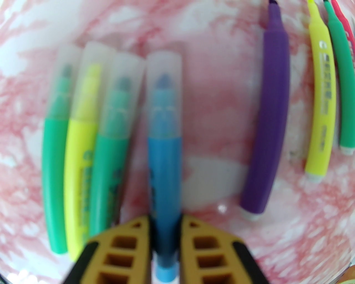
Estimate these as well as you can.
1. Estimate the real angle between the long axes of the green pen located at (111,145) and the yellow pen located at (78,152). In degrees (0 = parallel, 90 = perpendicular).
0 degrees
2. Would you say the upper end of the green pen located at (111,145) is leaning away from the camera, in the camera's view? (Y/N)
N
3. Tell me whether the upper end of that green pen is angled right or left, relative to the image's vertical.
right
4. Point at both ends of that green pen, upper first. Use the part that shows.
(131,53) and (101,237)
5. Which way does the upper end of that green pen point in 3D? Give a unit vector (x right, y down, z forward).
x=0.20, y=-0.98, z=-0.08
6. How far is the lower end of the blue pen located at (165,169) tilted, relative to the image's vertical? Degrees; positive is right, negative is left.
1
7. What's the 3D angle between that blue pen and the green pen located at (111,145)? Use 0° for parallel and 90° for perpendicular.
12 degrees
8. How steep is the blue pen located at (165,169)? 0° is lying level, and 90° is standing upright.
3 degrees
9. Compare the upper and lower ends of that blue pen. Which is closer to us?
the upper end
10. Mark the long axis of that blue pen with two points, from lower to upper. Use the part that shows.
(167,282) and (163,51)
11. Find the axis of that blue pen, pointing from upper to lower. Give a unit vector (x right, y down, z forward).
x=0.01, y=0.99, z=0.13
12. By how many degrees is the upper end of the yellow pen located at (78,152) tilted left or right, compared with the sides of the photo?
right by 6 degrees
